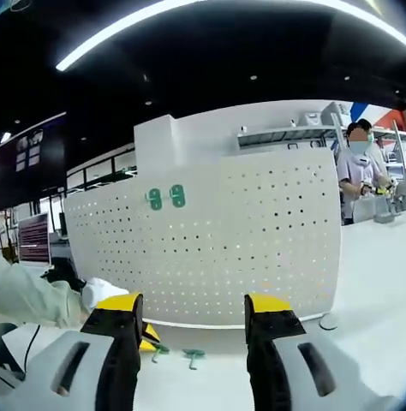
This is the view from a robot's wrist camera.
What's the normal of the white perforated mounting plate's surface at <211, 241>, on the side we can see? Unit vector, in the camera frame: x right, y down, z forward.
[-0.22, 0.07, -0.97]

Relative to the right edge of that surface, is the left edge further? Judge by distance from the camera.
Yes.

